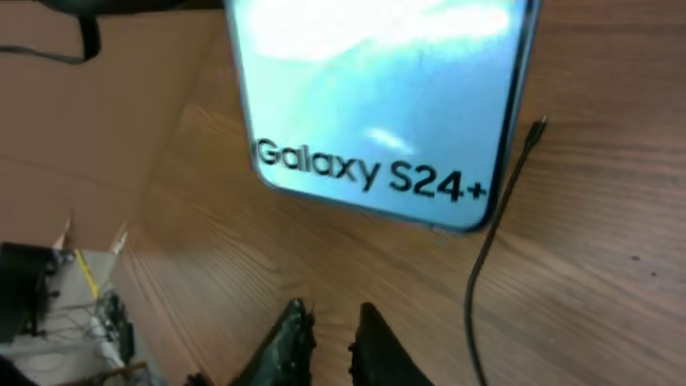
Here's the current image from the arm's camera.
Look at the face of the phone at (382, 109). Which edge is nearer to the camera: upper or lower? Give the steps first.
Normal (right, down, forward): [-0.43, 0.42, -0.80]
Result: upper
